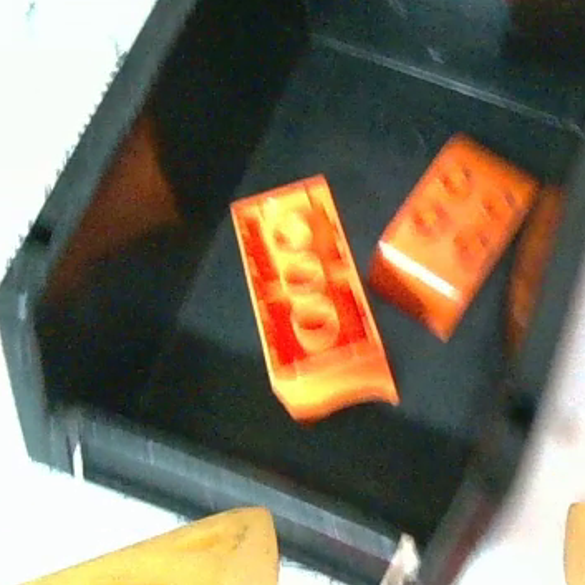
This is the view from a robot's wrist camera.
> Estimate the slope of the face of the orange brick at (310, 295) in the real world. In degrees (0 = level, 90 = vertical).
16°
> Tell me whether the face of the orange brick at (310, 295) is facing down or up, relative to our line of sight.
up
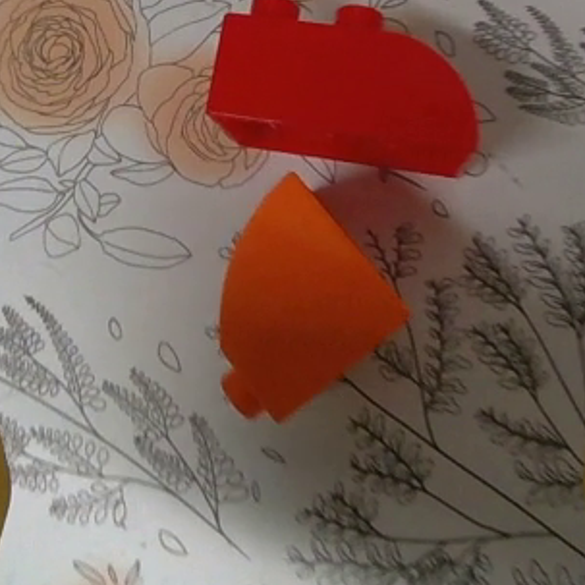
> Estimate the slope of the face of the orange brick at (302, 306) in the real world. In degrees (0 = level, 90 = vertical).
2°
